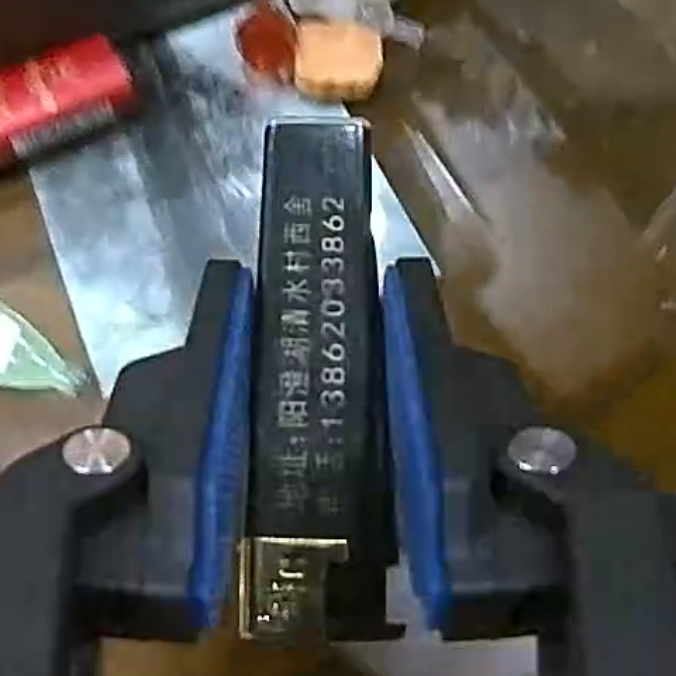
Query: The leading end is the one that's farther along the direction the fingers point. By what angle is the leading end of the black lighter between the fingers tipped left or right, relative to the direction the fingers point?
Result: Right by 3°.
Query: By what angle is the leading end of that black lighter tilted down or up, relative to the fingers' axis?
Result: Up by 31°.
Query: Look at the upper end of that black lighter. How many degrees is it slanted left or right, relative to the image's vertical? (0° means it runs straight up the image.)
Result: Right by 2°.
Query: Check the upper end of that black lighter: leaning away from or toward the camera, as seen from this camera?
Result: Away.
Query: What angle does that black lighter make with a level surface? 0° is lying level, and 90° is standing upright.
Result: 4°.
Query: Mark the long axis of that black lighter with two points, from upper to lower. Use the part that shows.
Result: <325, 112> and <303, 644>
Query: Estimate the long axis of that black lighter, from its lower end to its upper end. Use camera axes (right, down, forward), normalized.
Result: x=0.02, y=-0.90, z=0.43
